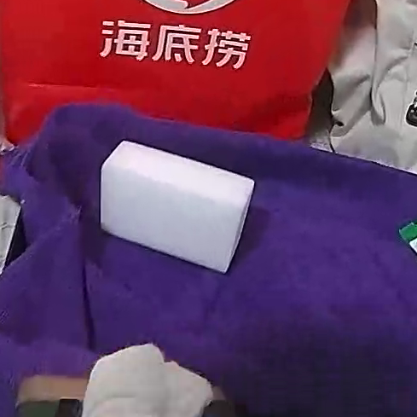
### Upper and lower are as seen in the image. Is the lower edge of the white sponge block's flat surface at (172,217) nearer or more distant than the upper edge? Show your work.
Normal (right, down, forward): (-0.27, 0.53, -0.81)
Result: more distant

